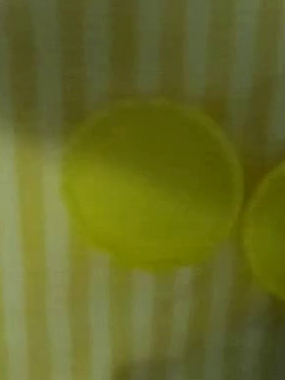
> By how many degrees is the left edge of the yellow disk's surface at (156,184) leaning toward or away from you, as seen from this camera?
4 degrees away.
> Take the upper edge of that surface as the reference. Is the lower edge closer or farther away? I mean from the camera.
Farther away.
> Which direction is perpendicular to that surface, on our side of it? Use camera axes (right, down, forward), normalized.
(-0.08, 0.24, -0.97)
